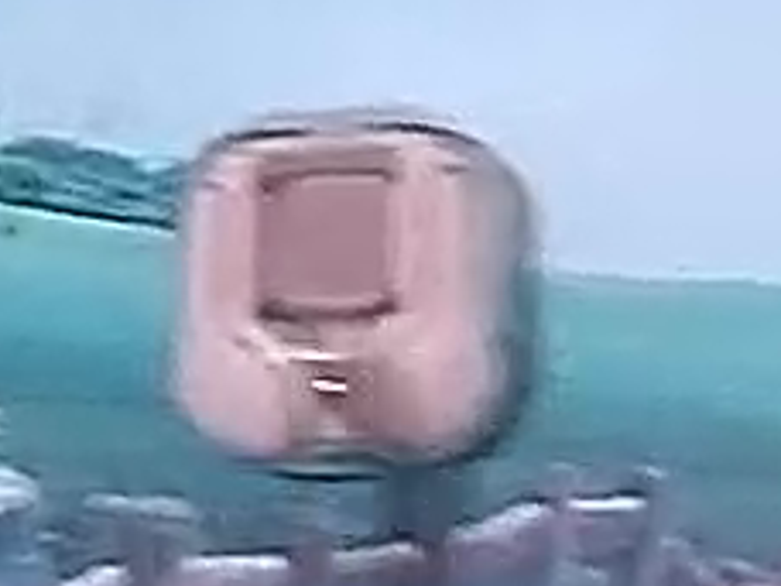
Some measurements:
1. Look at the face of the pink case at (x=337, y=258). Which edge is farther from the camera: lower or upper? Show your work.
Normal (right, down, forward): [-0.10, -0.40, -0.91]
Result: upper
